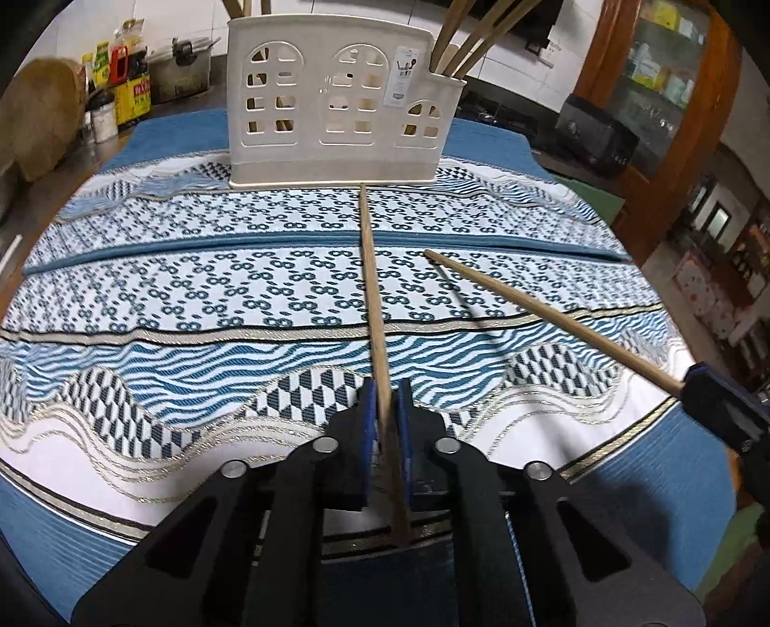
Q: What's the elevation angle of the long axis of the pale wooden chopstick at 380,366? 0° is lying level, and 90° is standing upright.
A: 1 degree
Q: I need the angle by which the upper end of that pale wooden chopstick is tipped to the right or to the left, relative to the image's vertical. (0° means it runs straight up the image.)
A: To the left by 7 degrees
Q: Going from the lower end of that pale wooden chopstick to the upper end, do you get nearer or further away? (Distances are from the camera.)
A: Further away
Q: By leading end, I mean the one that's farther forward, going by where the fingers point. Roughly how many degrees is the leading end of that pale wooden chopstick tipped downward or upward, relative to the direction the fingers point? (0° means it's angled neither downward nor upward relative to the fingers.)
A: Upward by 39 degrees
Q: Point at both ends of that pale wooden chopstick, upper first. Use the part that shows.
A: 361,184 and 403,546
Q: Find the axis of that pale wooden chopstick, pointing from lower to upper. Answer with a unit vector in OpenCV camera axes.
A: [-0.11, -0.81, 0.58]
